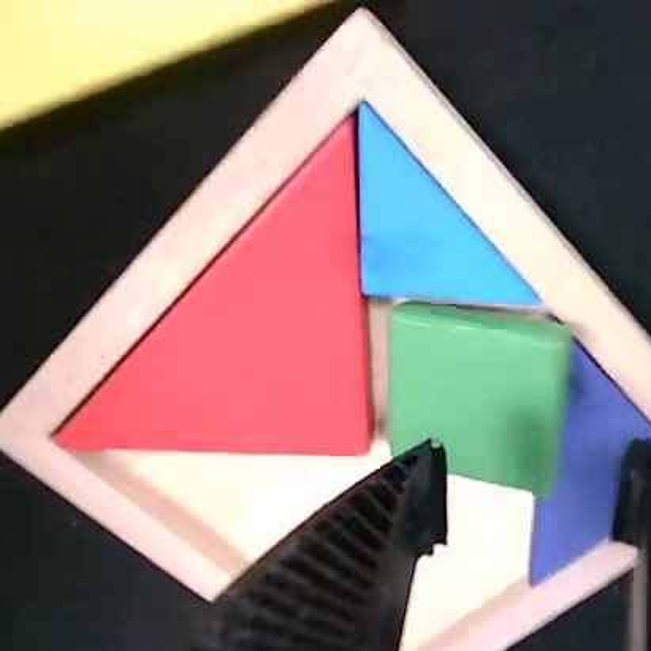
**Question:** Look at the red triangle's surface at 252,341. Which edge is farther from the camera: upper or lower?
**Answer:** the lower edge

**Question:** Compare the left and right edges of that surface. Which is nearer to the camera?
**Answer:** the right edge

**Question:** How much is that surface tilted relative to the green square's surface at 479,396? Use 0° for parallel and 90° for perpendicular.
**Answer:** 6°

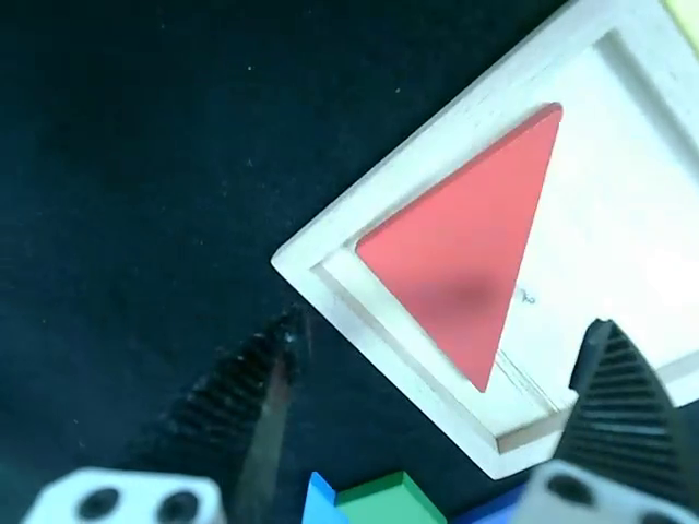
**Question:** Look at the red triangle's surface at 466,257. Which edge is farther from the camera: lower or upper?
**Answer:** the lower edge

